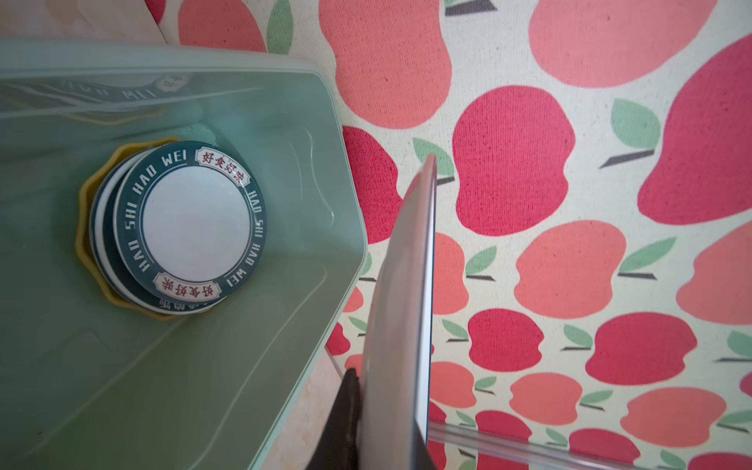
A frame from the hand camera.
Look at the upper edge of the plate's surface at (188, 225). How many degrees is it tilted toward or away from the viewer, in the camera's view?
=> away by 2 degrees
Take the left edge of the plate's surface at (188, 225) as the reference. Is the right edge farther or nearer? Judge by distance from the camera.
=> farther
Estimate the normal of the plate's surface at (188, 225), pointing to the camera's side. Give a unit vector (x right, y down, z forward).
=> [0.91, -0.01, -0.41]
